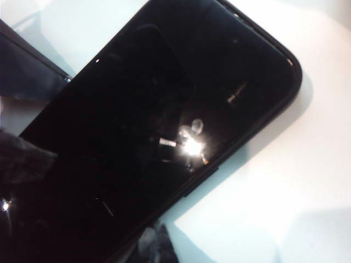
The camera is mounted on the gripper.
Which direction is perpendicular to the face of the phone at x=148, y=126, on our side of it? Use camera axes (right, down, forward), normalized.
[-0.34, -0.16, -0.93]
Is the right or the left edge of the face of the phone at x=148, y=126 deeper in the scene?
left
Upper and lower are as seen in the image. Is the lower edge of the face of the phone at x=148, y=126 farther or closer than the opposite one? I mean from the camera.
closer
